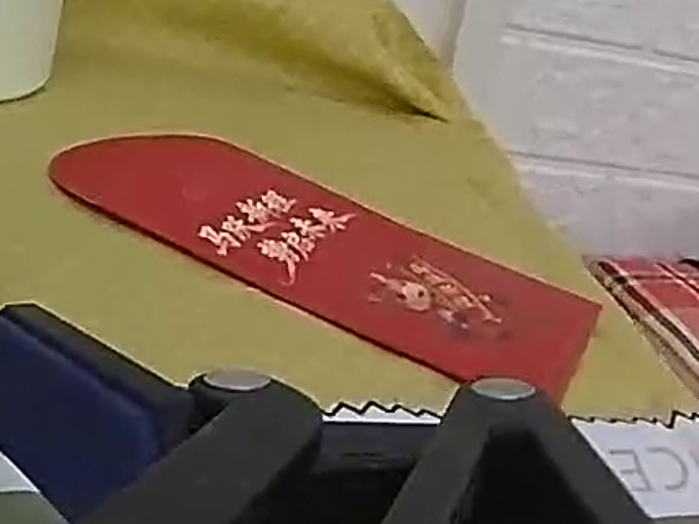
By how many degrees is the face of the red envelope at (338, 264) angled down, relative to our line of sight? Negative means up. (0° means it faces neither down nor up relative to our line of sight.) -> -64
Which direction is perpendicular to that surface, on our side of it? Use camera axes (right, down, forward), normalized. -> [0.27, -0.87, -0.42]
